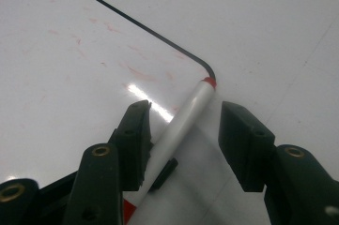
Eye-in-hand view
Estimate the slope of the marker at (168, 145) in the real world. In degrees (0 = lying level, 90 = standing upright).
1 degree.
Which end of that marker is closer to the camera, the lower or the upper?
The lower end.
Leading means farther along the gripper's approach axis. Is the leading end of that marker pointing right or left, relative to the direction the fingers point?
Right.
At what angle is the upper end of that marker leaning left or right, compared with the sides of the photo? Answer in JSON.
{"direction": "right", "degrees": 32}
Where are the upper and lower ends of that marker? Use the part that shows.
(210, 77) and (121, 220)
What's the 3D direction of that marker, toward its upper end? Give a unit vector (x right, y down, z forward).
x=0.50, y=-0.74, z=0.45
